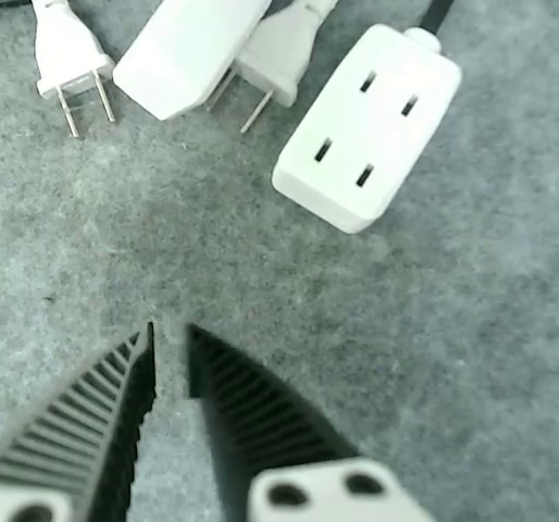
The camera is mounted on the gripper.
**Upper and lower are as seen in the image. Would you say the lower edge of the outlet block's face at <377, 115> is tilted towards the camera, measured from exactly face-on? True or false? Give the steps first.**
Normal (right, down, forward): [0.15, -0.14, -0.98]
Result: true

